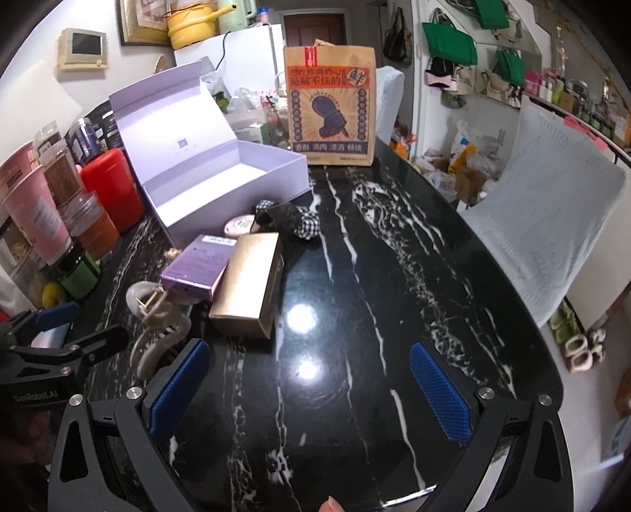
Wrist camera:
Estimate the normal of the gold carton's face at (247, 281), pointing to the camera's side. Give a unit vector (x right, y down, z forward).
(-0.07, -0.71, -0.70)
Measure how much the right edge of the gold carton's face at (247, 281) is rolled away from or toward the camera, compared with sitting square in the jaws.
toward by 5°
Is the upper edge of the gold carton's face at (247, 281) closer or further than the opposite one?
further
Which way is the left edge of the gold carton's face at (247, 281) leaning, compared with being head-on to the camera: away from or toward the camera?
away
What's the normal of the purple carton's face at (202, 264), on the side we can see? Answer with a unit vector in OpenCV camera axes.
(0.20, -0.86, -0.47)
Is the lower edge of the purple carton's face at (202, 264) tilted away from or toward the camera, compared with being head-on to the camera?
toward
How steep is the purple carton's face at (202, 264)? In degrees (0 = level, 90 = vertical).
22°
